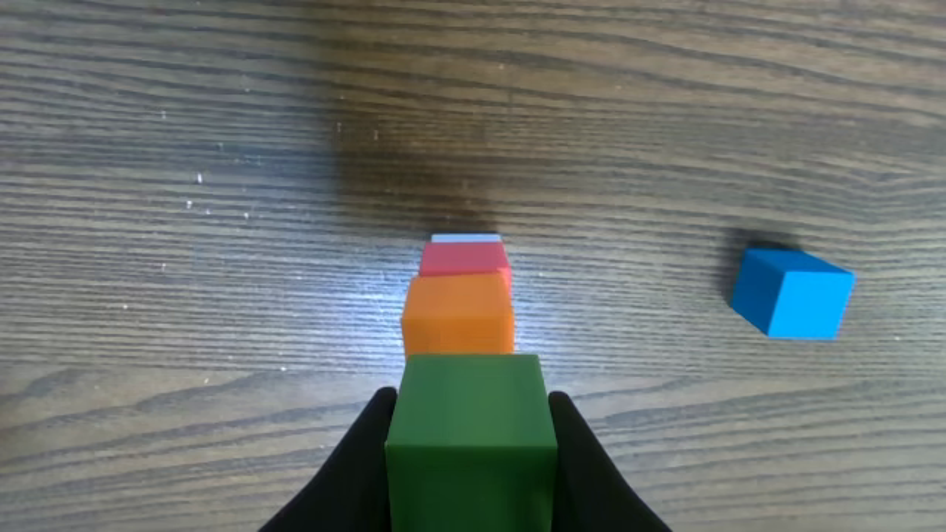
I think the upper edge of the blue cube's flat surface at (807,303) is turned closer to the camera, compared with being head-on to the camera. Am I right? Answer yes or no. Yes.
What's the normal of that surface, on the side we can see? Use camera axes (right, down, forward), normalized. (0.02, 0.32, -0.95)
